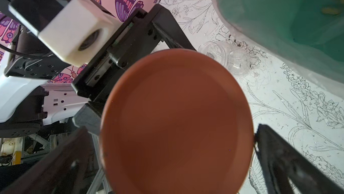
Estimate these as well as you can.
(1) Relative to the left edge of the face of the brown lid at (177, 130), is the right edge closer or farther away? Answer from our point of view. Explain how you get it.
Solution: Normal (right, down, forward): [0.12, 0.20, -0.97]
Result: farther away
